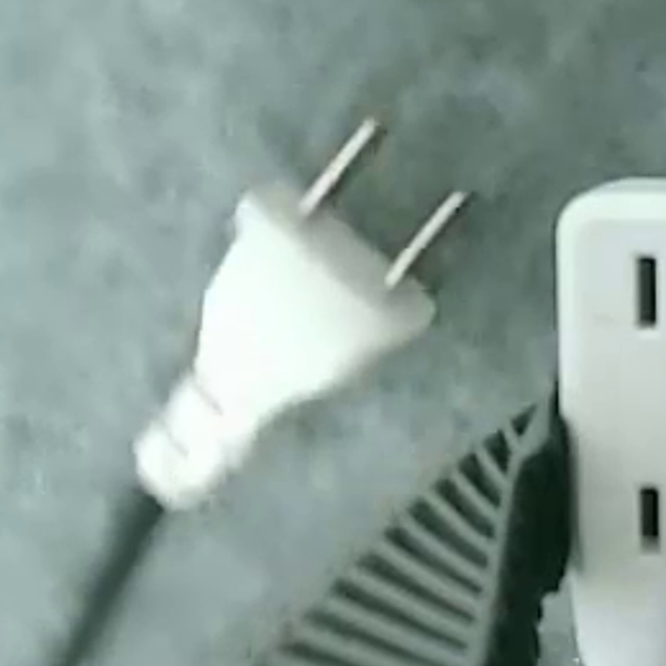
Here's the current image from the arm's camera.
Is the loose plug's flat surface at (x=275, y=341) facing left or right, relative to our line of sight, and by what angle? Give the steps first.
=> Normal (right, down, forward): (-0.44, 0.21, -0.87)
Result: Left by 30°
